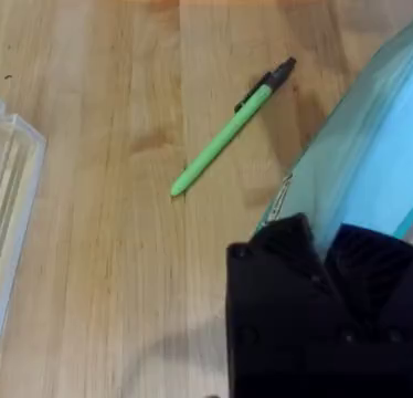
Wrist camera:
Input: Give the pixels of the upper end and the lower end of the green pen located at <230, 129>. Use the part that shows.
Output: <292, 57> and <172, 195>
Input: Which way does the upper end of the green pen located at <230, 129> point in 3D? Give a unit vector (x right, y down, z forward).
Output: (0.64, -0.75, 0.14)
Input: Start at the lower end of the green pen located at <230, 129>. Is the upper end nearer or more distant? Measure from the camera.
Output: More distant.
